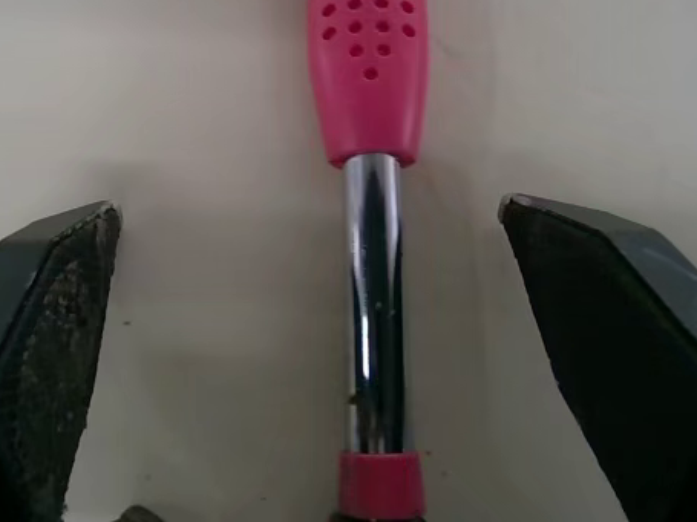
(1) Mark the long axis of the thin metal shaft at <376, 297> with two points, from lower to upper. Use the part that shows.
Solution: <379, 453> and <373, 155>
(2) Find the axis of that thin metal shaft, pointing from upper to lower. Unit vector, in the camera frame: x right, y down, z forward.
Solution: [0.00, 0.99, -0.15]
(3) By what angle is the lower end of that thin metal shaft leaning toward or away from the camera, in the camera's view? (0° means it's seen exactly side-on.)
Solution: toward the camera by 6°
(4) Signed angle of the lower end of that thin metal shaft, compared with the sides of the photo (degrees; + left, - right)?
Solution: -1
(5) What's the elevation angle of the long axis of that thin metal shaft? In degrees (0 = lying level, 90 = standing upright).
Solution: 0°
